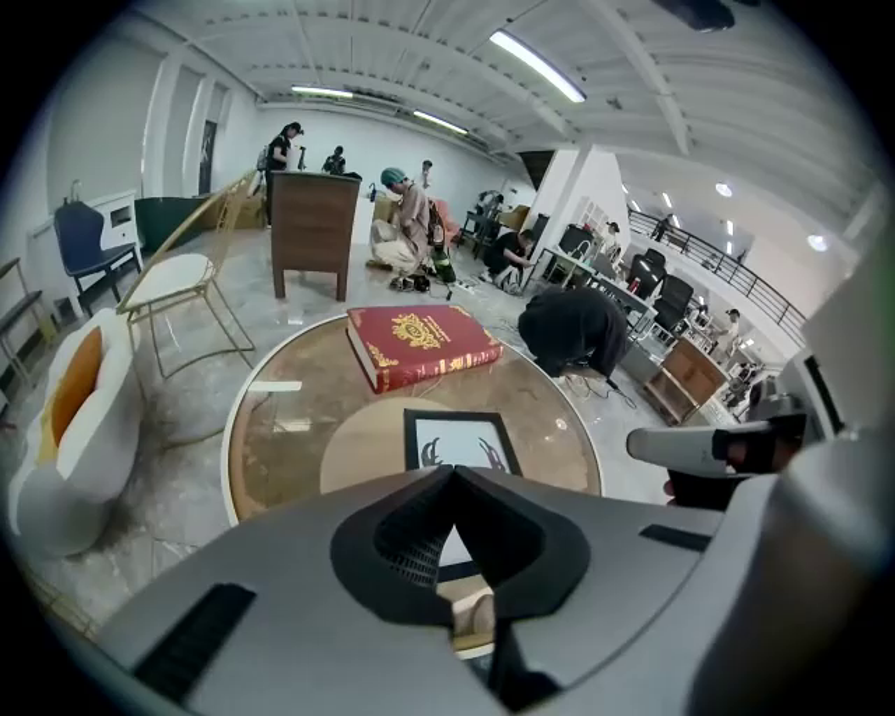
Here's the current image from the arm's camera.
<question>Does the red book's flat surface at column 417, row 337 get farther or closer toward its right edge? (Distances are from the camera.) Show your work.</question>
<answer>Normal (right, down, forward): (0.32, -0.74, -0.59)
Result: Farther.</answer>
